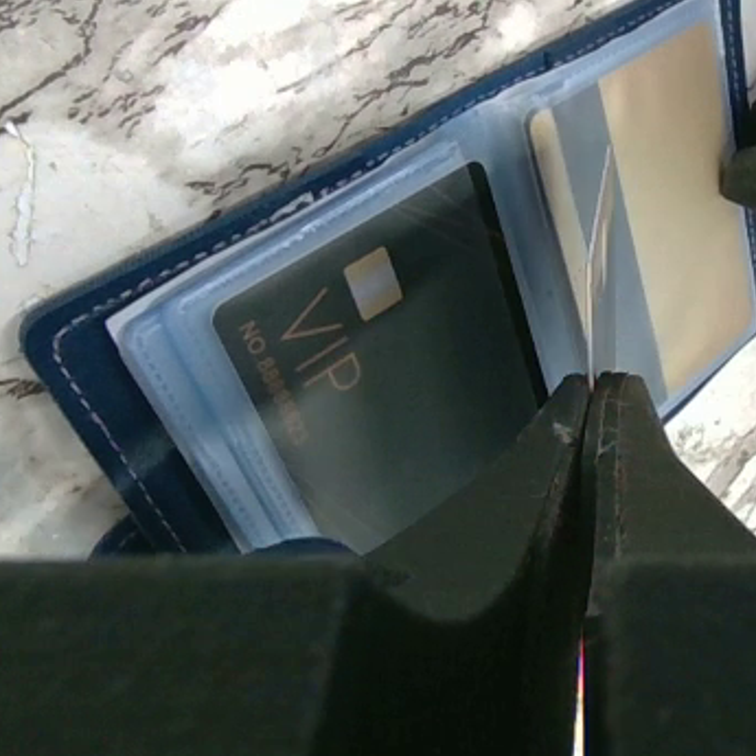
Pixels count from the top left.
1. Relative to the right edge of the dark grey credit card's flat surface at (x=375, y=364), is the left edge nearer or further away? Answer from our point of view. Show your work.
Normal (right, down, forward): x=0.52, y=0.33, z=-0.79
Result: nearer
